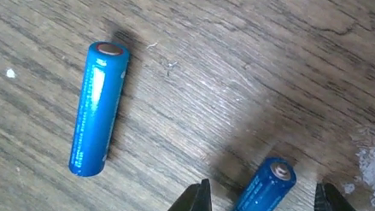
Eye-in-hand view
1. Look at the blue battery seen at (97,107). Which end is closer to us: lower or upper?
Upper
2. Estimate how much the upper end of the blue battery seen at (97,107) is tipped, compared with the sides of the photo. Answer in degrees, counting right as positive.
11
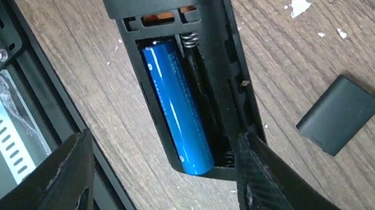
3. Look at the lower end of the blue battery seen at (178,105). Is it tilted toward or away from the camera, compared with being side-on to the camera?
Away
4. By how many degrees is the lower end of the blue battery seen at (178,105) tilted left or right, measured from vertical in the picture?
Right by 20 deg
